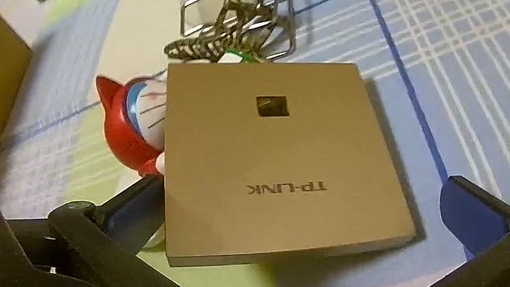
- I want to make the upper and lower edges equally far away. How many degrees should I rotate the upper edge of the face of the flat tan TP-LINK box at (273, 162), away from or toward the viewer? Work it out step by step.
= Normal (right, down, forward): [0.04, -0.57, -0.82]
Result: turn it 33° toward the viewer
